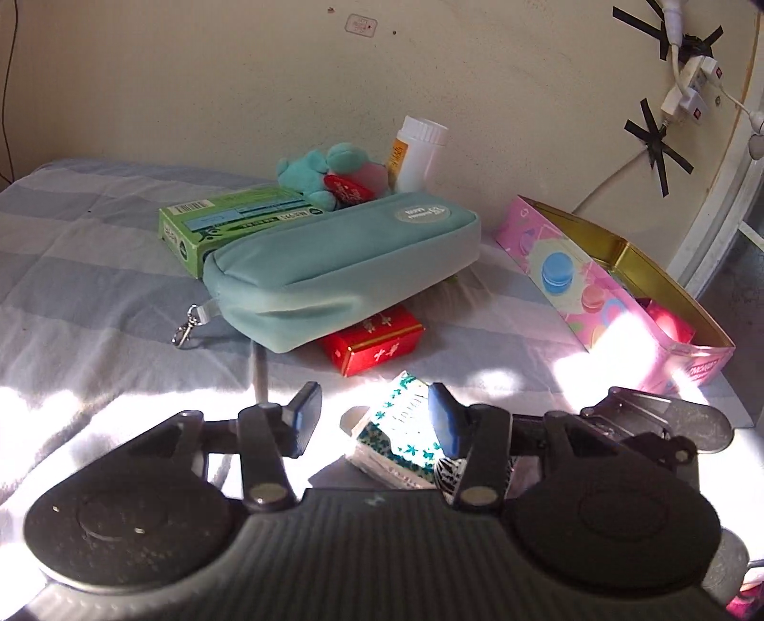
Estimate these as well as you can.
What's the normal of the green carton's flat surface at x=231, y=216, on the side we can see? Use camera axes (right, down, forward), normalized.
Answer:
(0.23, -0.77, -0.59)
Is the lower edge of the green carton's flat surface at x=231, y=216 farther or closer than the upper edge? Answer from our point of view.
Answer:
closer
